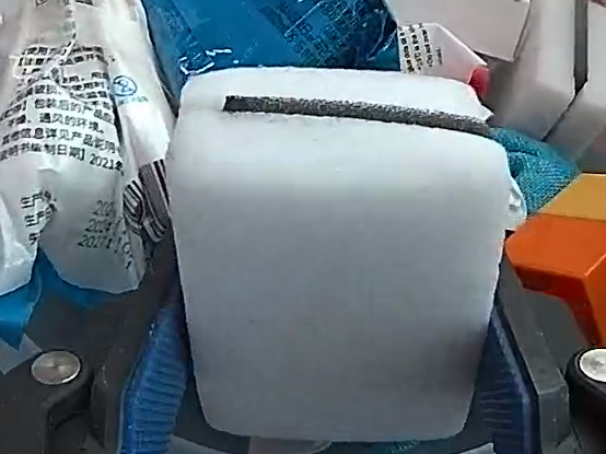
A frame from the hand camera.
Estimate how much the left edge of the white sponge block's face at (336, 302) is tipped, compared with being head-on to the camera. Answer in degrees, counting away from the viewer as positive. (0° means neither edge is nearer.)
2
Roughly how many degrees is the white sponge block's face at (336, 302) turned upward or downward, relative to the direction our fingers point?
downward by 3 deg
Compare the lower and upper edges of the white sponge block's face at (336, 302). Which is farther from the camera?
the lower edge
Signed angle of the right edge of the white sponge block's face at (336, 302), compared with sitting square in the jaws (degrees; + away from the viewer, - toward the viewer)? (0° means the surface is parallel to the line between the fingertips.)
-2
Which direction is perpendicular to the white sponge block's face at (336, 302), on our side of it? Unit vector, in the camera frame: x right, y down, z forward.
[-0.07, 0.54, -0.84]
